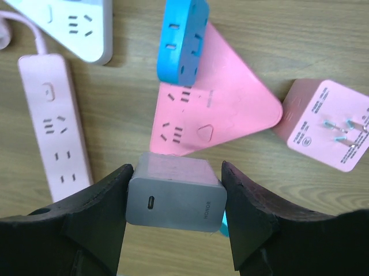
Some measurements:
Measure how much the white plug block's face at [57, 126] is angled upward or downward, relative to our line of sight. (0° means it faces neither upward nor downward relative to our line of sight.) downward by 10 degrees
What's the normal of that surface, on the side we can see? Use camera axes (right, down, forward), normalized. x=0.18, y=0.21, z=-0.96
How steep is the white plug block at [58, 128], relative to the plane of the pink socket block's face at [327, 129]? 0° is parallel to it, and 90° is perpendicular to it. 1 degree
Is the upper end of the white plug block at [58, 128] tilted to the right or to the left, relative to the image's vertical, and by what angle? to the left by 12 degrees
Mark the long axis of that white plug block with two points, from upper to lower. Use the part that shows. [42, 54] and [72, 196]
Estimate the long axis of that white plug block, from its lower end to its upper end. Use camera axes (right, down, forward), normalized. x=-0.08, y=-0.97, z=-0.23
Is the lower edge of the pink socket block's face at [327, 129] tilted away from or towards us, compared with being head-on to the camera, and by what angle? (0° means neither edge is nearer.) away from us by 14 degrees
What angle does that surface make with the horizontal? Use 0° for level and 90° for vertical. 1 degree
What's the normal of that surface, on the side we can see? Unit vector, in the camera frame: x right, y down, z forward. x=-0.14, y=0.25, z=-0.96
